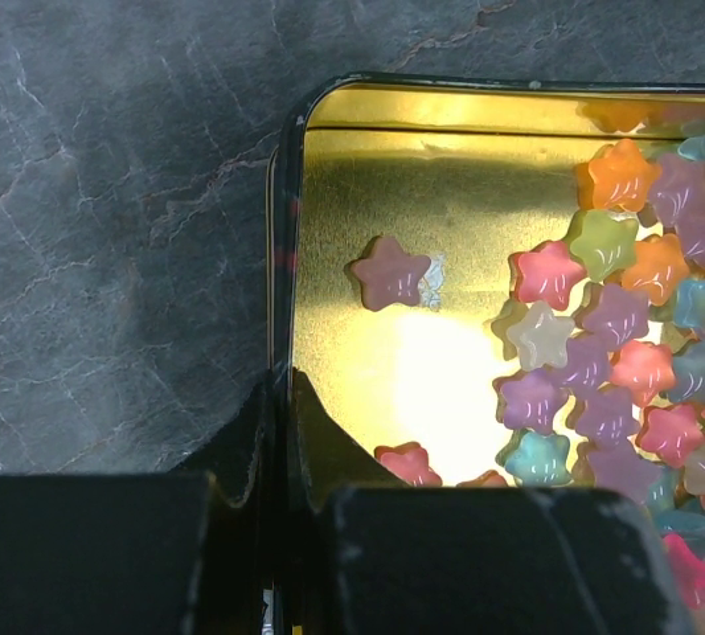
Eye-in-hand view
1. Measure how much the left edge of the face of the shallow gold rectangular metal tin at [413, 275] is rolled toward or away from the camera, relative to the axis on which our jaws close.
2° toward
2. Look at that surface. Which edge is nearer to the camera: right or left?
left
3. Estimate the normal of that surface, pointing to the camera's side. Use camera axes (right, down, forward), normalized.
(0.15, 0.08, -0.99)
